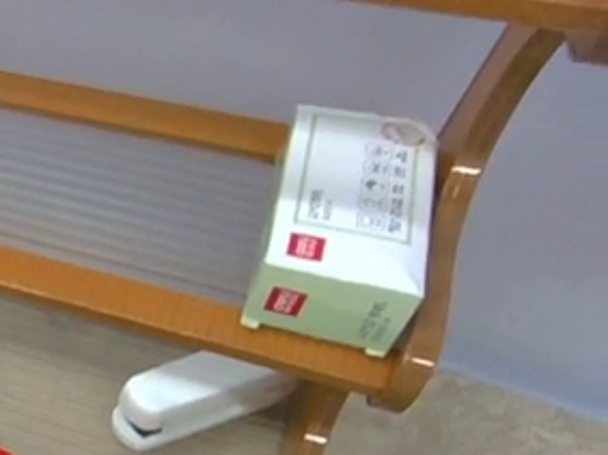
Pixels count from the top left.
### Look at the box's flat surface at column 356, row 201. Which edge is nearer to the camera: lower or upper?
lower

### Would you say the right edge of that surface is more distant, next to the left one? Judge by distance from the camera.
yes

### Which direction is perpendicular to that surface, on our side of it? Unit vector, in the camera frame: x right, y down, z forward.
x=0.28, y=-0.74, z=-0.61

